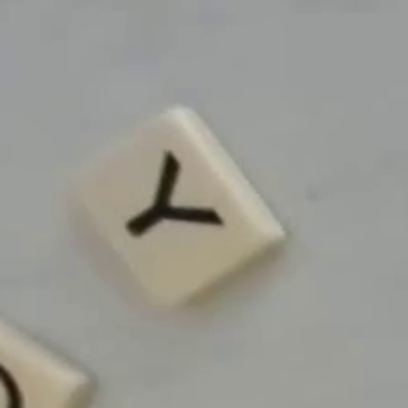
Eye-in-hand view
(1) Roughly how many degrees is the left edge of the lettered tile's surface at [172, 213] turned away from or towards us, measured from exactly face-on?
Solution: Away by 34°
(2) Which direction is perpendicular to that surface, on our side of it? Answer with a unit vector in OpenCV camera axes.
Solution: (-0.55, 0.11, -0.83)
